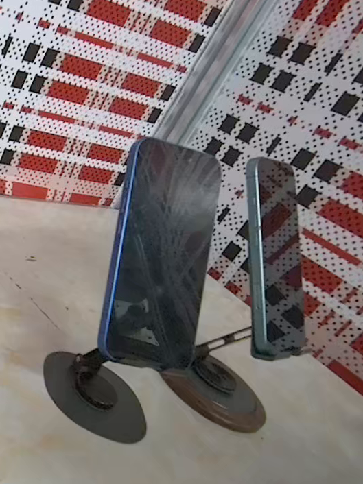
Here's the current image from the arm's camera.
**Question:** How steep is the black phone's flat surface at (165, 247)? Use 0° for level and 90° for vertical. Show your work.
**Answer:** Normal (right, down, forward): [0.70, -0.03, -0.71]
Up: [0.51, -0.81, -0.27]
Result: 55 degrees

